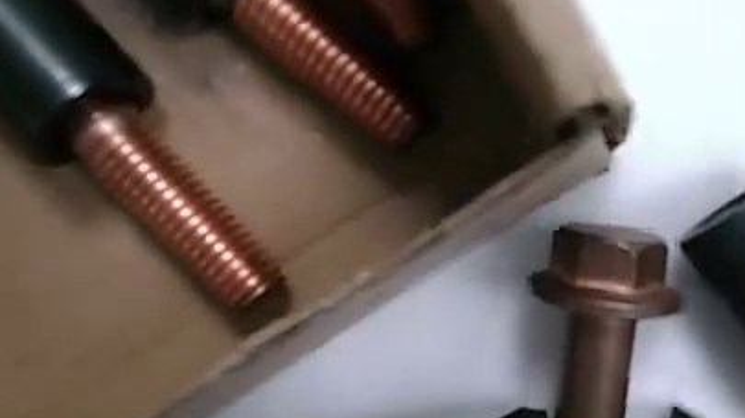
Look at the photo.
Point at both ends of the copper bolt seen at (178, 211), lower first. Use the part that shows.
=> (266, 301) and (82, 112)
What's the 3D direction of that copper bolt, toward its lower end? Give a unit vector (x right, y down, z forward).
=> x=0.66, y=0.72, z=-0.21
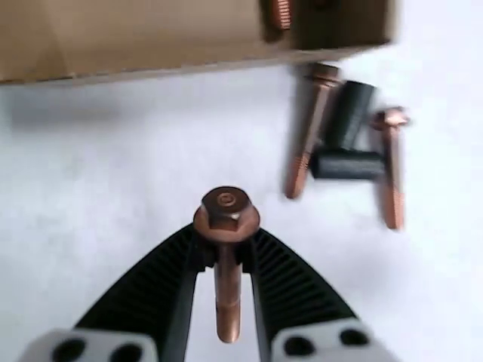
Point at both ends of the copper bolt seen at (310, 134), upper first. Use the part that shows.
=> (331, 66) and (290, 198)
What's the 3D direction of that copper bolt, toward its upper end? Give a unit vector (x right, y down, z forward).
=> x=0.22, y=-0.91, z=-0.36
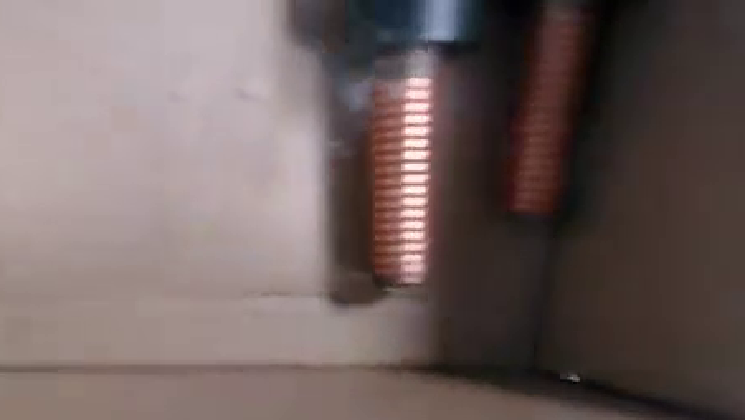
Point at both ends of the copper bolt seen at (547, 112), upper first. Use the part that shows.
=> (565, 0) and (530, 215)
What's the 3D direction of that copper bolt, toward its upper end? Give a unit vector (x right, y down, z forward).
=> x=0.08, y=-1.00, z=-0.06
